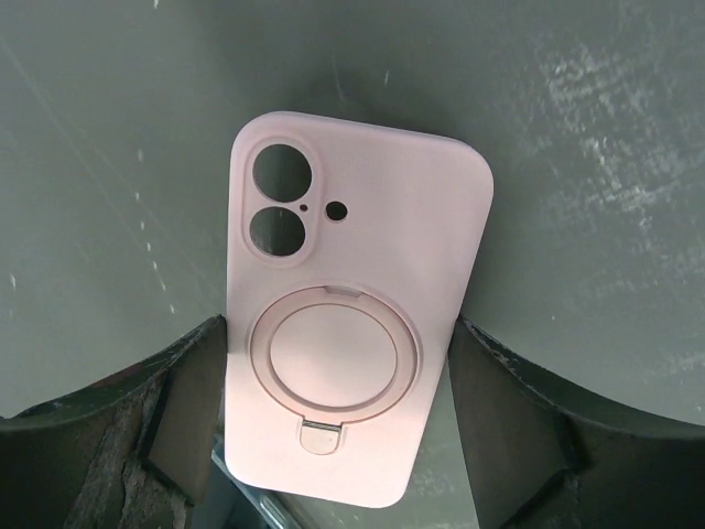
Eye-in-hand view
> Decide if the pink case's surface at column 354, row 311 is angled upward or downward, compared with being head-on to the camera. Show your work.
Normal (right, down, forward): (-0.06, 0.38, -0.92)
Result: down
